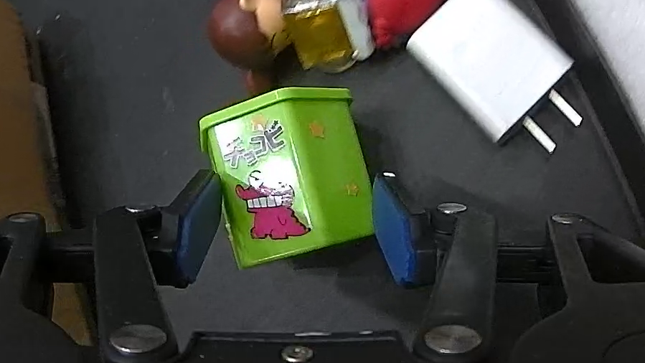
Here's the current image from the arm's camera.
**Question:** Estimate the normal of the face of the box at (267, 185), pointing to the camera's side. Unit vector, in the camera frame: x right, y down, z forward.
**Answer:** (-0.24, 0.05, -0.97)

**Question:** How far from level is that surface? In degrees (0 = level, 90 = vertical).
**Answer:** 15°

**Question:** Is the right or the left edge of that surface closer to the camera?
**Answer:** right

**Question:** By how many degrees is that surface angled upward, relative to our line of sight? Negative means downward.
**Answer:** -3

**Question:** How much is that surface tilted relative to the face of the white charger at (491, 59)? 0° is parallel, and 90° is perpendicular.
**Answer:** 11°

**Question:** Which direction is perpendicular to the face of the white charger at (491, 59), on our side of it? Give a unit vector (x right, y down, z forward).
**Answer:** (-0.39, -0.07, -0.92)

